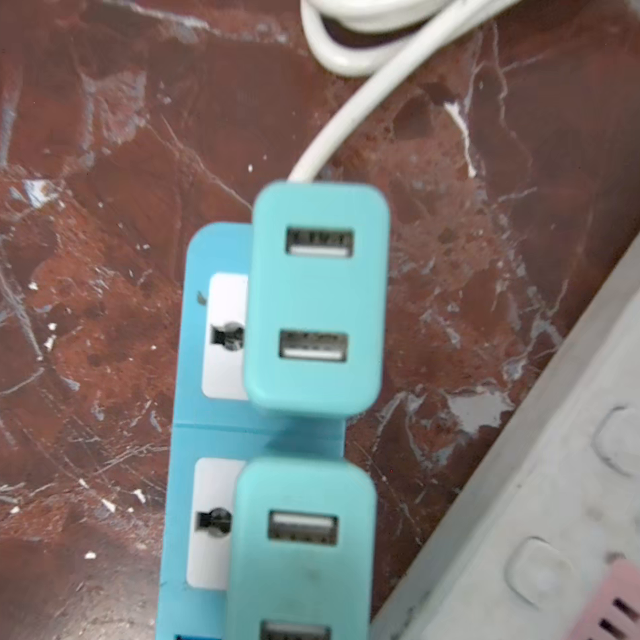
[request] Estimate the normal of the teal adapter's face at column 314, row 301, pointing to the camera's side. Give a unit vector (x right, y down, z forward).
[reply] [0.08, -0.21, -0.97]
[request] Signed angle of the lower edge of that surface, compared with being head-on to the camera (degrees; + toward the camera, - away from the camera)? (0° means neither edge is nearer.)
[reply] 14
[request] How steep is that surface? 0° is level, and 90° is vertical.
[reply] 1°
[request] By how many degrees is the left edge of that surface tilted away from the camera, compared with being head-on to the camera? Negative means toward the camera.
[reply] -4
